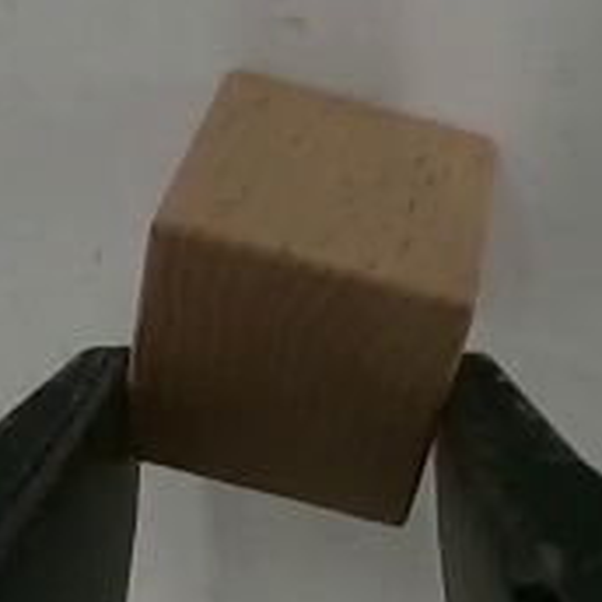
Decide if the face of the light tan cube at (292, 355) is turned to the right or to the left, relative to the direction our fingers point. left
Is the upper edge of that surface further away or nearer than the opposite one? nearer
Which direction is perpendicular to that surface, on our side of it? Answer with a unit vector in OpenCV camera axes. [-0.19, 0.61, -0.77]
